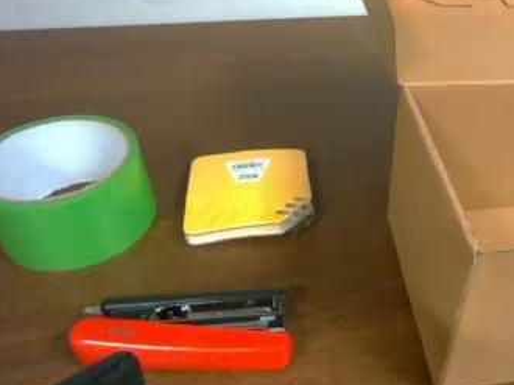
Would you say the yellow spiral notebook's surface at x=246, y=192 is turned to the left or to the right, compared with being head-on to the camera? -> To the left
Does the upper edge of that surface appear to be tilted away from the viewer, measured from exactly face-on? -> Yes
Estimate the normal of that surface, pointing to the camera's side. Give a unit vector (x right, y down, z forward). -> [-0.13, -0.75, -0.65]
